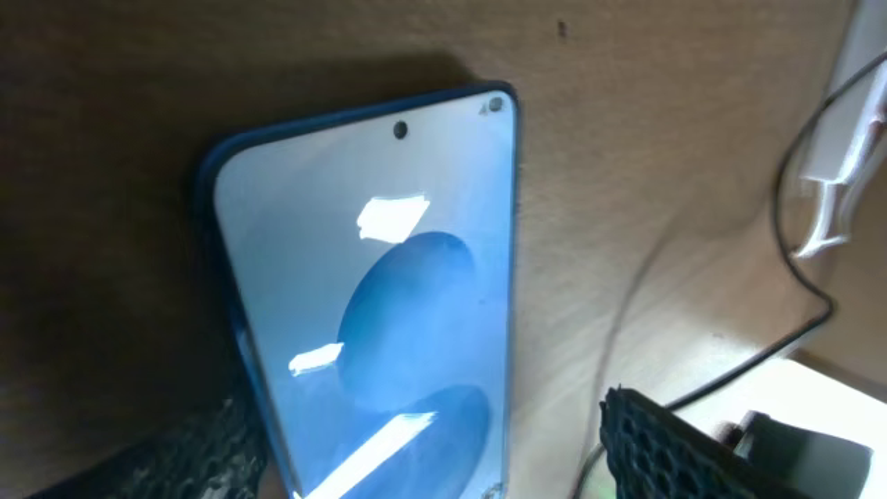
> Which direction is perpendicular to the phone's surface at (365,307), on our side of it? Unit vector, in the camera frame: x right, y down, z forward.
x=0.64, y=0.29, z=-0.71
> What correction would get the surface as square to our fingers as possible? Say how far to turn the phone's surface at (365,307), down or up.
Turn it down by 4°
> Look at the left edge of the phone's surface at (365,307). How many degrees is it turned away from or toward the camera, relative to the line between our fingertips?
Toward by 40°
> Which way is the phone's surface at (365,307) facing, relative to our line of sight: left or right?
Right
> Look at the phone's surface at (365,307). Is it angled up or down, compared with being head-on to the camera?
Down
